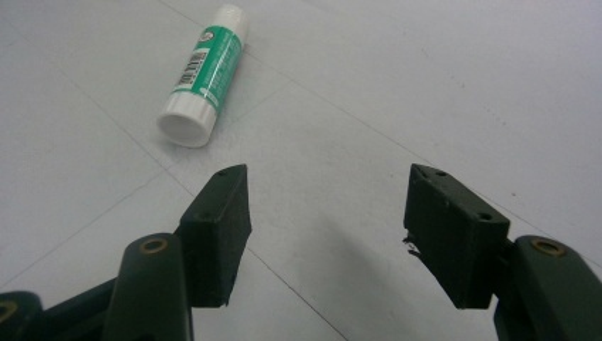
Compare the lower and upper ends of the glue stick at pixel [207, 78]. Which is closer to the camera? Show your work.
Ends: lower [177, 144]; upper [238, 8]
Axis, upper to lower (right, down, forward): (-0.13, 0.83, -0.54)
Result: the lower end
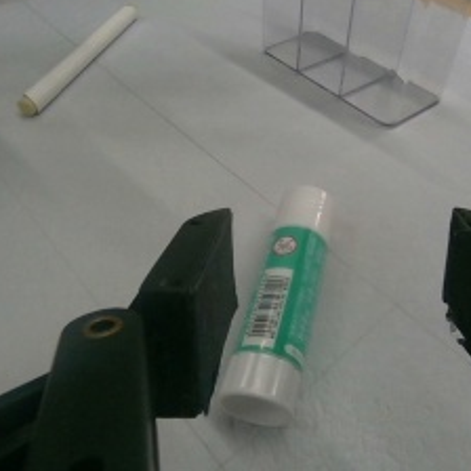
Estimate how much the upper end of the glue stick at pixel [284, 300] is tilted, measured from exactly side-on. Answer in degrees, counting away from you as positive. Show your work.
Ends: upper [310, 186]; lower [255, 423]
Axis, lower to upper (right, down, forward): (0.26, -0.74, 0.62)
Result: 35
